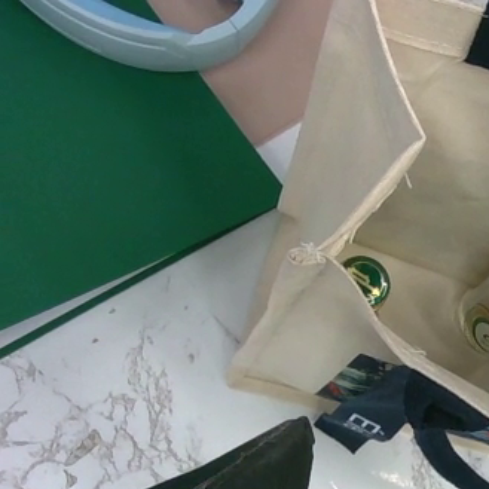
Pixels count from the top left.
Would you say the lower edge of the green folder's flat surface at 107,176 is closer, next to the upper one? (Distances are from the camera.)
Yes

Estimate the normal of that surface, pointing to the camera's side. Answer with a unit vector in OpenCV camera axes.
x=0.23, y=-0.40, z=-0.89

